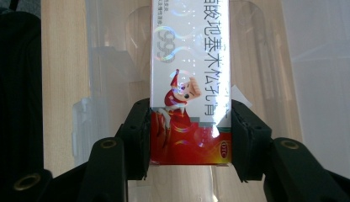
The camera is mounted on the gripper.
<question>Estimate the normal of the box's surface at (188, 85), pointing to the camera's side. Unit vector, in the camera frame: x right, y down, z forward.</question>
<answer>[-0.01, -0.07, -1.00]</answer>
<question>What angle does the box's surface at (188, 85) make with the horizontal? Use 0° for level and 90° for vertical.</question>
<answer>4 degrees</answer>
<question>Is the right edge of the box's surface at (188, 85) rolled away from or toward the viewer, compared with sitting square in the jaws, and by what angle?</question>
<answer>toward by 2 degrees</answer>
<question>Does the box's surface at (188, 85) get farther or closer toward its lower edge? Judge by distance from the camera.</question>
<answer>closer</answer>
